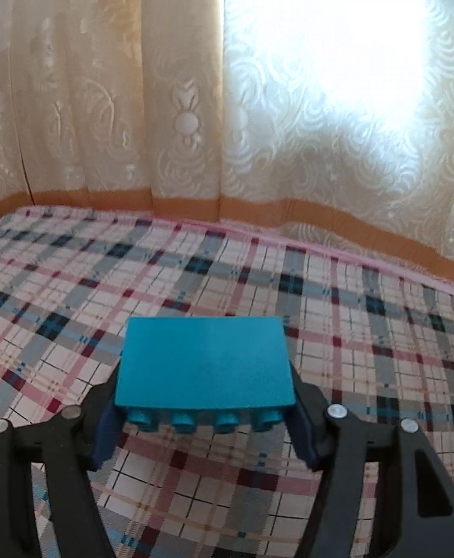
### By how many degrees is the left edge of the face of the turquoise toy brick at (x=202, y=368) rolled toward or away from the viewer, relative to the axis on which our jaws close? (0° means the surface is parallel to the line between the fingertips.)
0°

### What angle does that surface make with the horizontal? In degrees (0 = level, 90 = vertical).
8°

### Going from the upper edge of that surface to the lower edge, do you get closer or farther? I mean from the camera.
closer

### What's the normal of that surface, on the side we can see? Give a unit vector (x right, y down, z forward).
[0.08, -0.68, -0.73]

